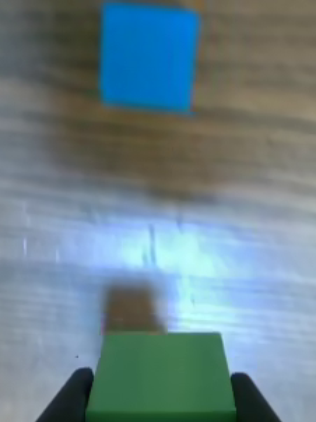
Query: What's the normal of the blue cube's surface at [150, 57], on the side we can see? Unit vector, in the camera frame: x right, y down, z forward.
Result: (-0.04, 0.23, -0.97)
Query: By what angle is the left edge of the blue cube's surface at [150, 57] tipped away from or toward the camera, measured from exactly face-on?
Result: away from the camera by 3°
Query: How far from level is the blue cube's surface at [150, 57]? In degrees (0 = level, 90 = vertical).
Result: 3°
